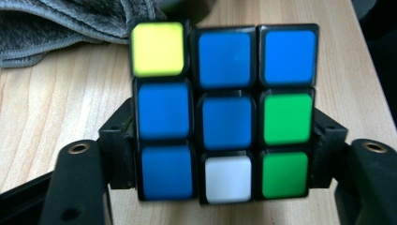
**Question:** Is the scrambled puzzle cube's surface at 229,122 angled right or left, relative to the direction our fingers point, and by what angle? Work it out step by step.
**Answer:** Normal (right, down, forward): (0.04, 0.19, -0.98)
Fingers: (0.00, -0.30, 0.95)
Result: 2 degrees right

